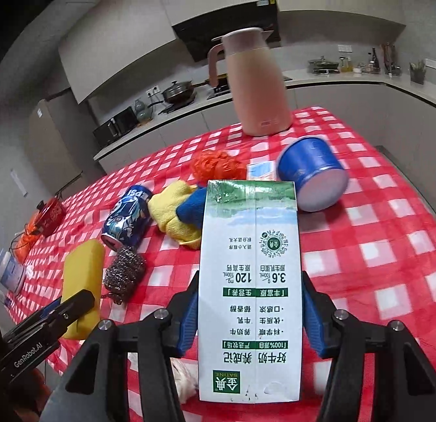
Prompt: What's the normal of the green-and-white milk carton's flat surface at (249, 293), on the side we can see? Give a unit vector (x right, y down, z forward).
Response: [-0.15, -0.45, -0.88]

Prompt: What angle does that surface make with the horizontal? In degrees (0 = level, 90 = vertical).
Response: 24°

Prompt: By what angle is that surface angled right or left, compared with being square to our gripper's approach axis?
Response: left by 1°

